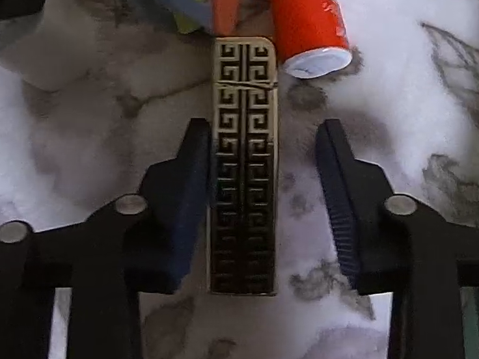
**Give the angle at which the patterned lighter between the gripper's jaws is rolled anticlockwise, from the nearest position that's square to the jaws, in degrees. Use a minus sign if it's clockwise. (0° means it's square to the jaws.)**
1

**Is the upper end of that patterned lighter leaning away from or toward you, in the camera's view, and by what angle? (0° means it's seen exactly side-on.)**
3 degrees toward me

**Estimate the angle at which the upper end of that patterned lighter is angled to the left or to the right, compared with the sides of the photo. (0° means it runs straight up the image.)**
0 degrees

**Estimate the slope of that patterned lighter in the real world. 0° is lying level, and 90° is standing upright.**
4 degrees

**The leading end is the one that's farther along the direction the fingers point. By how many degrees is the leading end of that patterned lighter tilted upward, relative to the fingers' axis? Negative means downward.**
58

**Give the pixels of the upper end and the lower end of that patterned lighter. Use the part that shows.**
(241, 37) and (243, 295)

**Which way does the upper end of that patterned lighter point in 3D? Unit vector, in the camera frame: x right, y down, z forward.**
x=0.00, y=-1.00, z=-0.08

